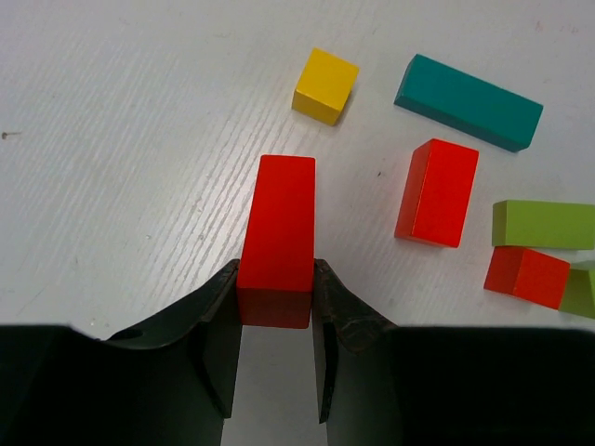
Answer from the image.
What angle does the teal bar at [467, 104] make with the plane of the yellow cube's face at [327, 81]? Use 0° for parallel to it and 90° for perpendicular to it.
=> 1°
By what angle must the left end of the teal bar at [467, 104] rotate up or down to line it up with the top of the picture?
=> turn it 24° down
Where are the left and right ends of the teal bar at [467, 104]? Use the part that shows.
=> [403, 75] and [536, 135]
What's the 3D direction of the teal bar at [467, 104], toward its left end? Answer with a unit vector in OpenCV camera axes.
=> x=-0.92, y=-0.39, z=-0.06
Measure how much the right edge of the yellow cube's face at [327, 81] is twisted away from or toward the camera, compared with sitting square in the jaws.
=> 3° away
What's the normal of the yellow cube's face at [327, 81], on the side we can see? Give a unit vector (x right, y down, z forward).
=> x=0.06, y=-0.03, z=-1.00
